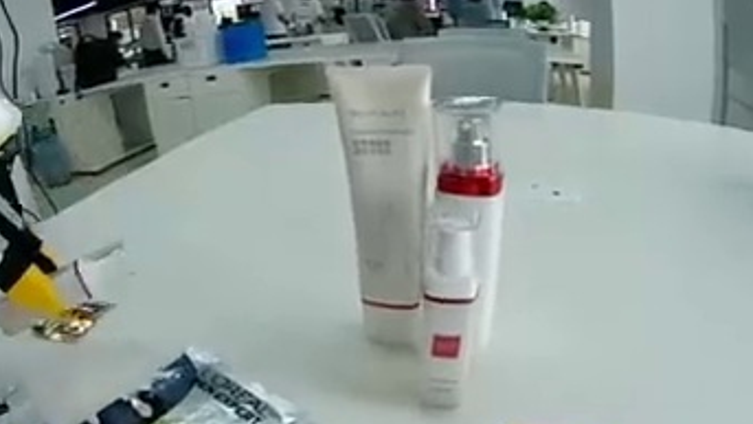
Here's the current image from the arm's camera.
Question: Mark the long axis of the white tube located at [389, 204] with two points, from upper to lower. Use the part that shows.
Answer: [382, 64] and [388, 345]

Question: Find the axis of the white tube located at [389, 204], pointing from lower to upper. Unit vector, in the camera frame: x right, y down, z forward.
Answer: x=-0.03, y=-0.94, z=-0.35

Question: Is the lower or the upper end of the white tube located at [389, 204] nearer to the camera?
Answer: upper

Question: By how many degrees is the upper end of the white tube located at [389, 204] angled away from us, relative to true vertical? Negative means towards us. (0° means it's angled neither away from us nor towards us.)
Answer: 4

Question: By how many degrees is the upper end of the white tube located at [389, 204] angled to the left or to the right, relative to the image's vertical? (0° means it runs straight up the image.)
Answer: 1° left

